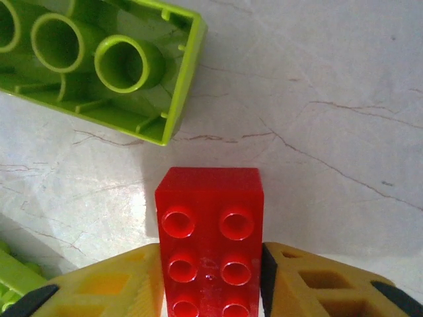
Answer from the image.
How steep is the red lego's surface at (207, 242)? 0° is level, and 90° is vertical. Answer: 3°.
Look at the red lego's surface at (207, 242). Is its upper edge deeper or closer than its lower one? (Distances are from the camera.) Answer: Closer.
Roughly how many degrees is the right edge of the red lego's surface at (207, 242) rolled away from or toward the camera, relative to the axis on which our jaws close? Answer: Toward the camera by 3°.
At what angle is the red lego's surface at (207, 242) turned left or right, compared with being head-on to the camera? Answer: Left by 4°.
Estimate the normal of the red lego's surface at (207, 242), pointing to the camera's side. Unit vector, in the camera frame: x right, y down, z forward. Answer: (-0.04, 0.29, -0.96)
